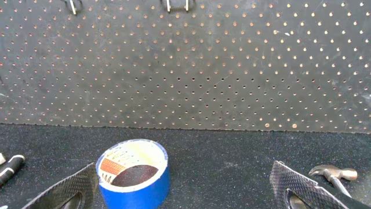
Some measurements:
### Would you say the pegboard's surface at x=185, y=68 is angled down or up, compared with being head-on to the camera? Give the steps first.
Normal (right, down, forward): [-0.07, 0.41, -0.91]
Result: Down

